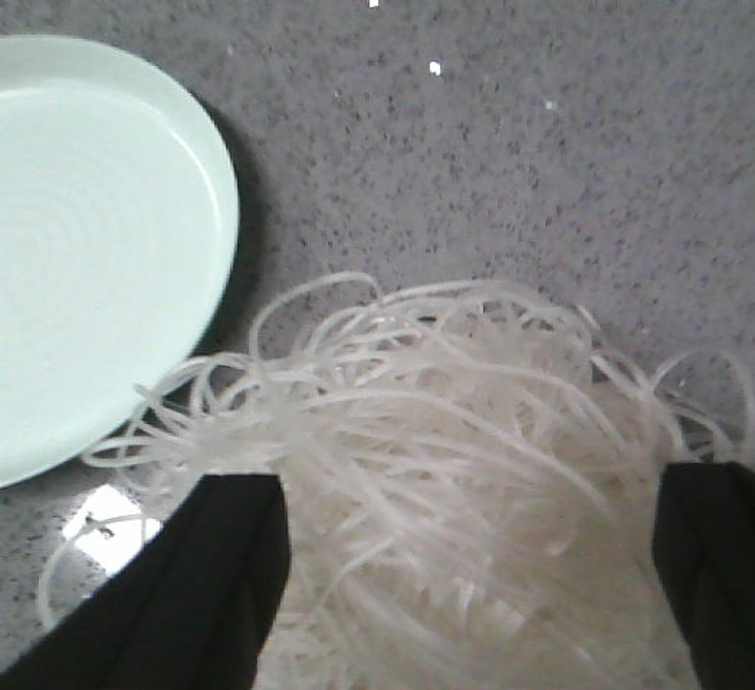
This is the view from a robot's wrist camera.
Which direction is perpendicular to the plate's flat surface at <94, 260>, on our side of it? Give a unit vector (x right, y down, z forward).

(-0.16, -0.28, -0.95)

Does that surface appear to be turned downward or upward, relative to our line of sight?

up

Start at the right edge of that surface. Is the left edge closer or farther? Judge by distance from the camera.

farther

